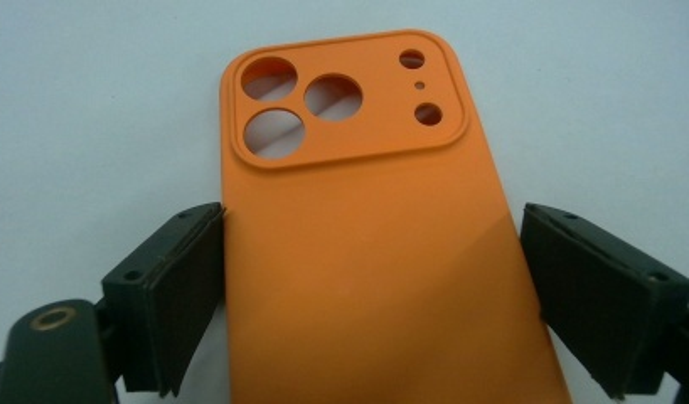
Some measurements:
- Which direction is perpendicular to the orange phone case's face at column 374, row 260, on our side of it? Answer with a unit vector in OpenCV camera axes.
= (0.01, -0.25, -0.97)
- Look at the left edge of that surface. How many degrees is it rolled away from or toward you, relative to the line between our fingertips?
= away from me by 1 deg
